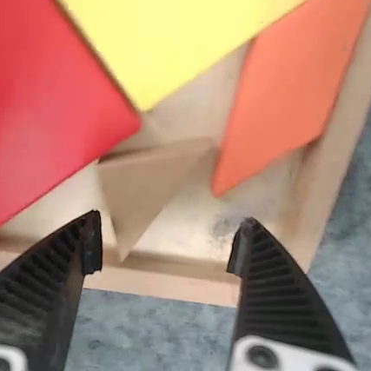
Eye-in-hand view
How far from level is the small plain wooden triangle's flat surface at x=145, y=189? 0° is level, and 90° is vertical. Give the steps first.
Normal (right, down, forward): (0.11, 0.40, -0.91)
Up: (0.08, 0.39, -0.92)
Result: 2°
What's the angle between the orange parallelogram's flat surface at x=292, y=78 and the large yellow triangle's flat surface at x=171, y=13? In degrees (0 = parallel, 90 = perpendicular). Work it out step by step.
Normal (right, down, forward): (0.04, 0.39, -0.92)
Other normal: (0.04, 0.40, -0.92)
Result: 1°
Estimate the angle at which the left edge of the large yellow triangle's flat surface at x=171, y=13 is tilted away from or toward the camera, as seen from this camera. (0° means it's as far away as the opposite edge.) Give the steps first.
Normal (right, down, forward): (0.04, 0.40, -0.92)
Result: Toward by 1°
